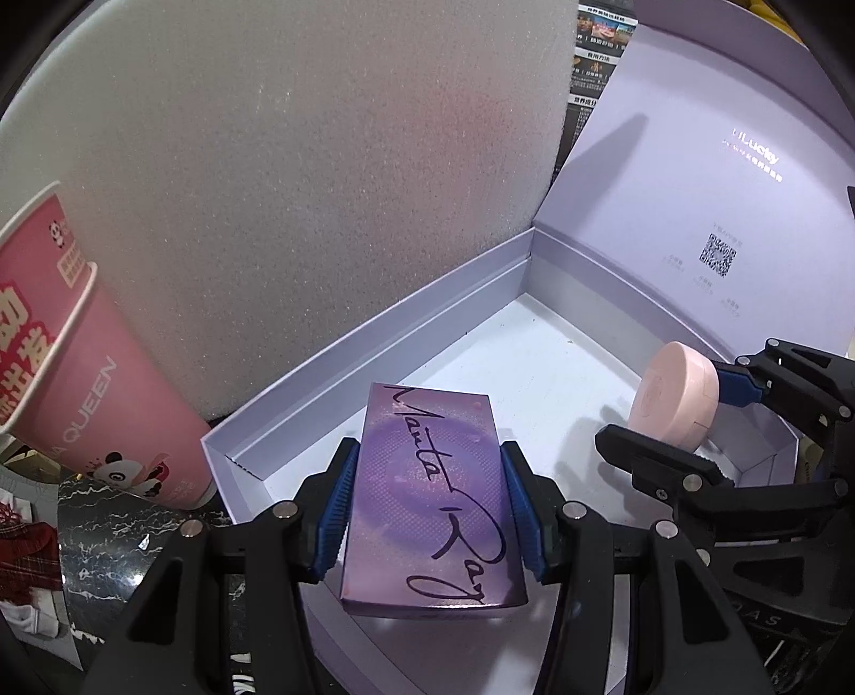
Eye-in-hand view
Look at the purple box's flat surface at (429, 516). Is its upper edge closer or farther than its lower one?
Farther
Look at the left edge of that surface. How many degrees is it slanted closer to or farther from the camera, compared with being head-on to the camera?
11 degrees closer
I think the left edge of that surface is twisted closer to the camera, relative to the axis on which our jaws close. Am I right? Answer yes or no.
Yes
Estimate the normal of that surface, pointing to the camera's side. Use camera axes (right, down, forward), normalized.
[0.17, -0.83, -0.53]
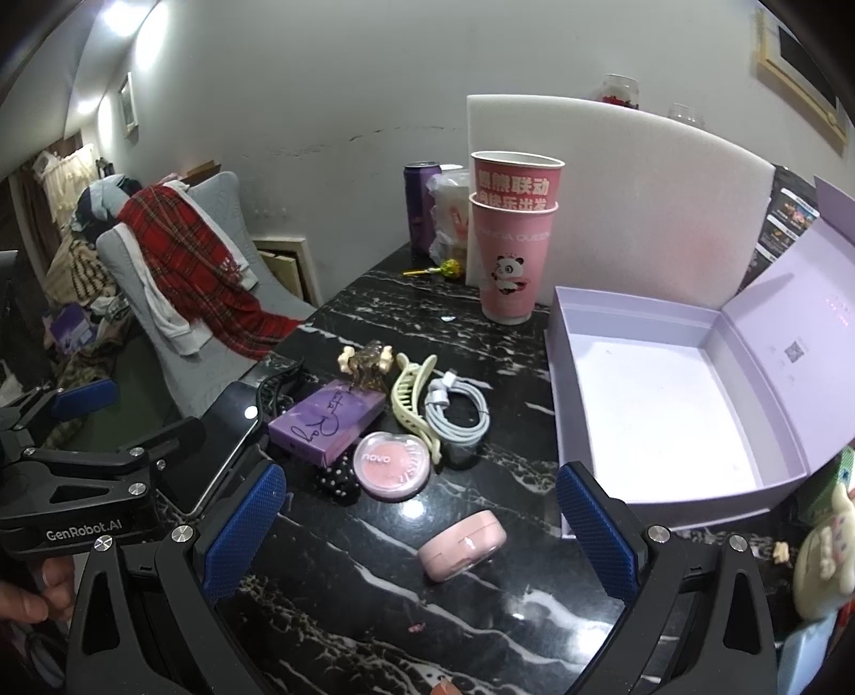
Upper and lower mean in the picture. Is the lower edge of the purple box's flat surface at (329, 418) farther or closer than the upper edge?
Closer
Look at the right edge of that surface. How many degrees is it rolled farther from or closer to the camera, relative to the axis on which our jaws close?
8 degrees farther
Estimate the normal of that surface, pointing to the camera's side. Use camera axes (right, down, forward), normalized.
[0.15, -0.92, -0.36]
